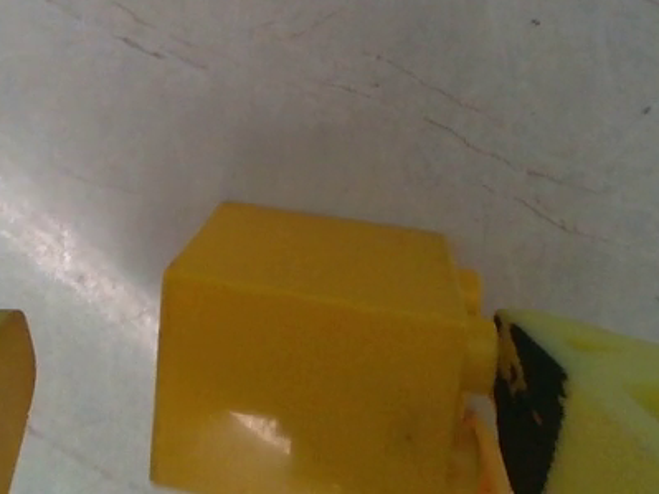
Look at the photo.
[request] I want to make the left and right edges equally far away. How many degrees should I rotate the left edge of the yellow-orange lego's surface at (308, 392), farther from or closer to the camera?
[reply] Turn it closer to the camera by 6°
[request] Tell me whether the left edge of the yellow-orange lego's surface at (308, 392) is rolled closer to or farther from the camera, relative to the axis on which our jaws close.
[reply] Farther
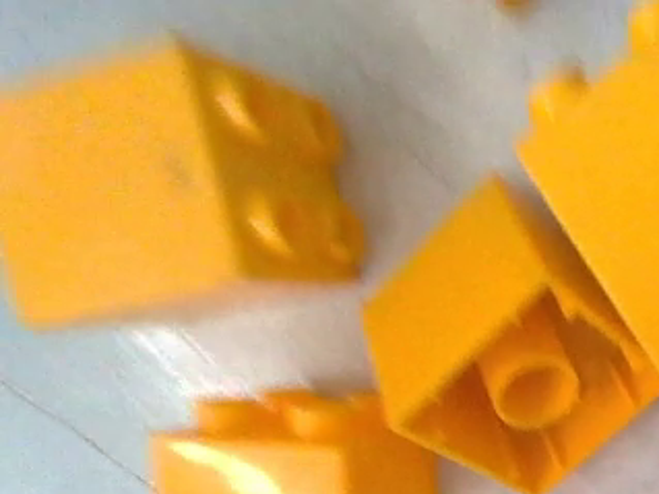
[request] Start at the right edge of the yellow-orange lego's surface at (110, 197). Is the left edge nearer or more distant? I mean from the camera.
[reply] More distant
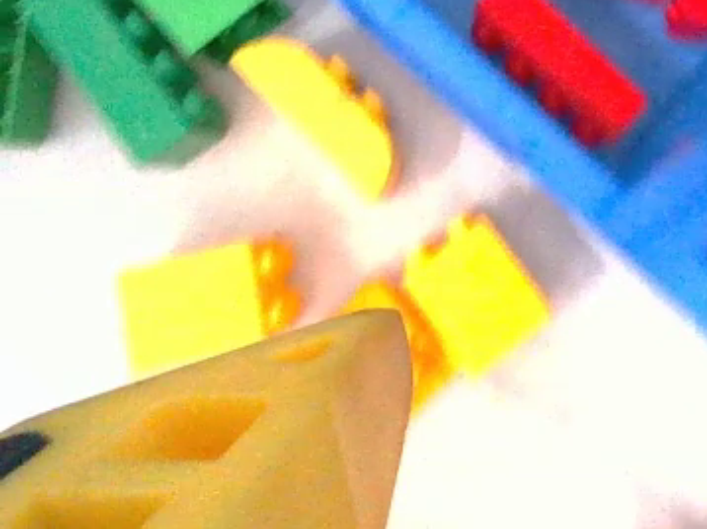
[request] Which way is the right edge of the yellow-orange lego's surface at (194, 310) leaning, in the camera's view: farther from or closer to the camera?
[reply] Closer
